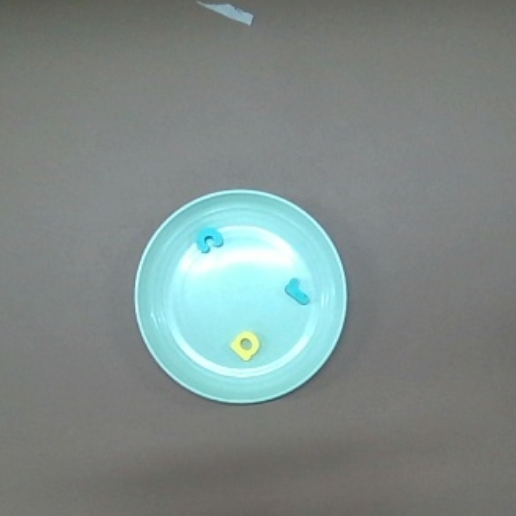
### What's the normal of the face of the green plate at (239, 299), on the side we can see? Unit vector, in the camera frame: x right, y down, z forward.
[0.01, -0.09, -1.00]

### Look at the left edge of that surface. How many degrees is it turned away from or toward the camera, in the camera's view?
away from the camera by 1°

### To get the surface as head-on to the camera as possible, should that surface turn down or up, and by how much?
turn it down by 1°

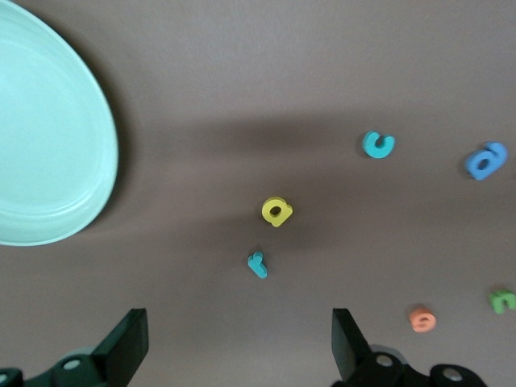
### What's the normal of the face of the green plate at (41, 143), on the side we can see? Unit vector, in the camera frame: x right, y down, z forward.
[-0.01, 0.33, -0.94]

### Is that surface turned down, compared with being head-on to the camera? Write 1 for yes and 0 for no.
1

